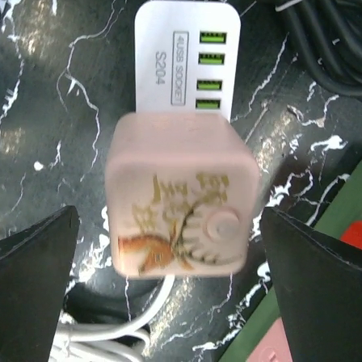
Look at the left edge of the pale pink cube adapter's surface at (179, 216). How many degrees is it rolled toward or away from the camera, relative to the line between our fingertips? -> Toward by 3 degrees
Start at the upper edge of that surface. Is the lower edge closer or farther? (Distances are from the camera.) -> Farther
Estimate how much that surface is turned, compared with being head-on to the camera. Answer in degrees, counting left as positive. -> -5
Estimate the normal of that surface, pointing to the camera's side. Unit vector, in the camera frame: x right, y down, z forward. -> x=0.08, y=0.45, z=-0.89
